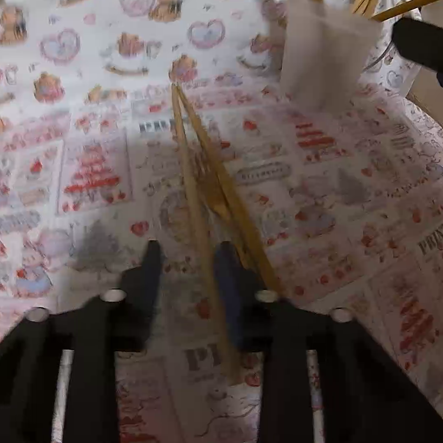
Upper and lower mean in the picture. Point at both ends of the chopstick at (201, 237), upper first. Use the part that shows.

(170, 87) and (231, 385)

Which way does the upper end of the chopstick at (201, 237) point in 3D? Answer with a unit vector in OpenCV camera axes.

(-0.23, -0.87, 0.44)

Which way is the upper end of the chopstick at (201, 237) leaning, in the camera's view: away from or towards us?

away from us

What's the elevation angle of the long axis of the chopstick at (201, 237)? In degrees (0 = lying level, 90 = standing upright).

1 degree

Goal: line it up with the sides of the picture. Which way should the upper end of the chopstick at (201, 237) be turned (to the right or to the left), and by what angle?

turn it 12 degrees to the right

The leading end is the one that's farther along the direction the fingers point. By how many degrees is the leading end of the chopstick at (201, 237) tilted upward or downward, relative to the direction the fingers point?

38 degrees upward

